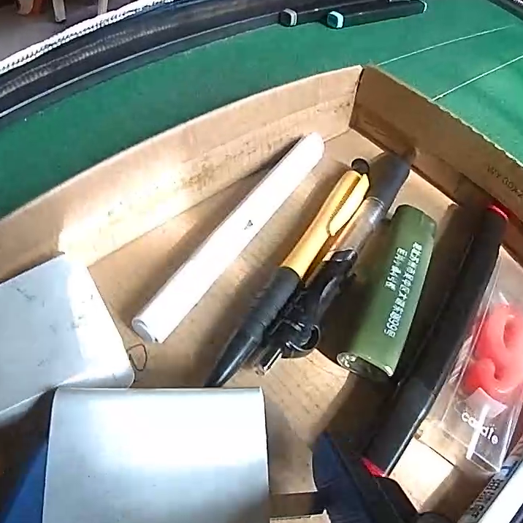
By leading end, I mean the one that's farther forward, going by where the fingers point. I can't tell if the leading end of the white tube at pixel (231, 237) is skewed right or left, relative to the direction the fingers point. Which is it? Right
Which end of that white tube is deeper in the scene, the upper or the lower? The upper end
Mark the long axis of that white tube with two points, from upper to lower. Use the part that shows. (320, 136) and (142, 339)
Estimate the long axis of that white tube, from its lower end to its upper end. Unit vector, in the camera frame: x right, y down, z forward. [0.52, -0.66, 0.54]
